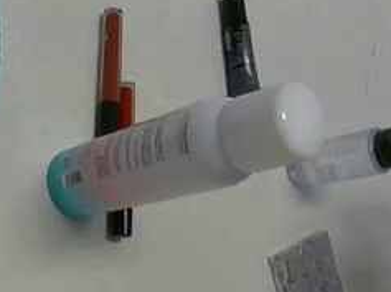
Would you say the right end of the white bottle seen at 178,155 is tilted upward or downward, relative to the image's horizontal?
up

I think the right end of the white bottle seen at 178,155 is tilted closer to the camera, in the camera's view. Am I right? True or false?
true

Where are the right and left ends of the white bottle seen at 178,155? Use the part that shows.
323,115 and 48,191

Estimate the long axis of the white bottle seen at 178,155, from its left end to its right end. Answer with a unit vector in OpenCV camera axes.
(0.78, -0.21, -0.58)

